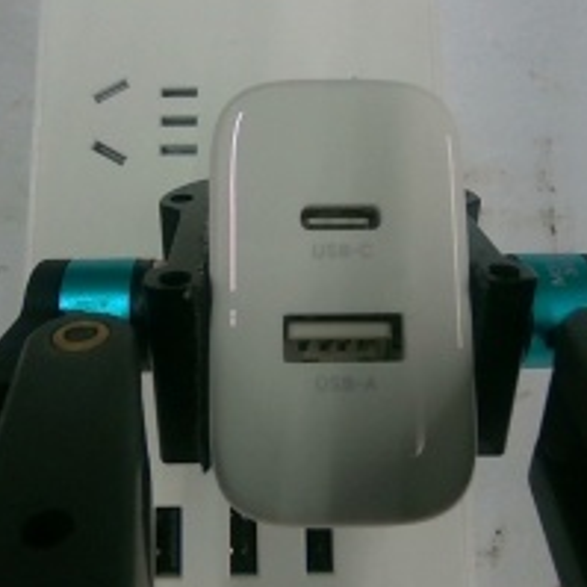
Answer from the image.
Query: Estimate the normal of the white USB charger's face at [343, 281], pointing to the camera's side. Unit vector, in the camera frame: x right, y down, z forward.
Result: x=-0.02, y=-0.12, z=-0.99
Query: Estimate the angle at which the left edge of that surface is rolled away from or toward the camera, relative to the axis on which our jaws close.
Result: 4° away
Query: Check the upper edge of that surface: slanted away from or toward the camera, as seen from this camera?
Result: Away
